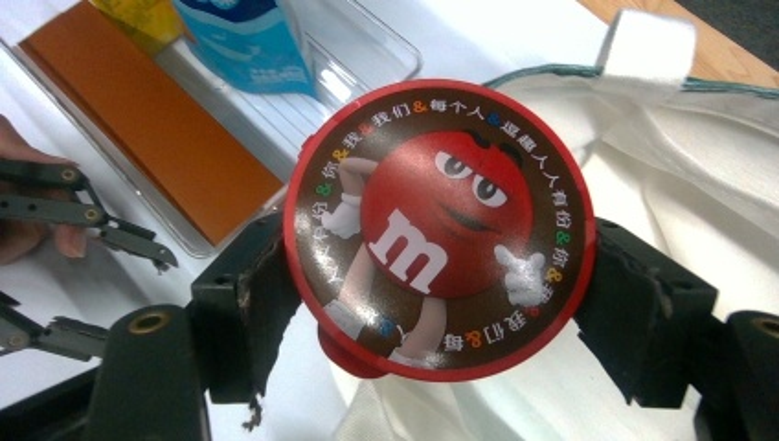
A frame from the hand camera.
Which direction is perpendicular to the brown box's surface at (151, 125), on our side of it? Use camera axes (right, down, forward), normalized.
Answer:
x=0.01, y=-0.27, z=-0.96
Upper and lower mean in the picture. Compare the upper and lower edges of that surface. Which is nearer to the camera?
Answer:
lower
